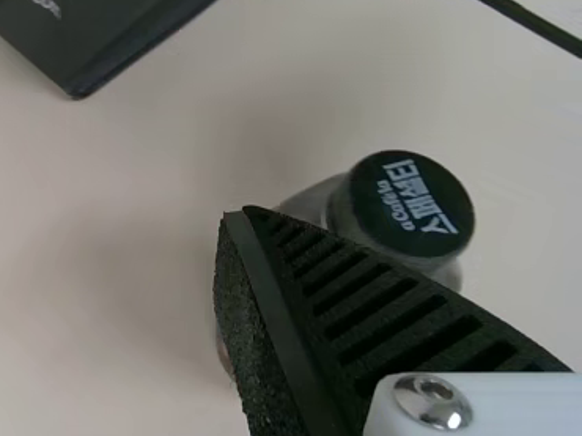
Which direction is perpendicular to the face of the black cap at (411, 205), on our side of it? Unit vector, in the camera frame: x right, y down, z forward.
(0.24, -0.40, -0.89)
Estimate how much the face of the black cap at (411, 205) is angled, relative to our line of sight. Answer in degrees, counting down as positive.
-27
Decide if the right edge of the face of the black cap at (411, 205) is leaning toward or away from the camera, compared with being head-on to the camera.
Away
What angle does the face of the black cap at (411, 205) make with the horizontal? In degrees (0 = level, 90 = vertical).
3 degrees
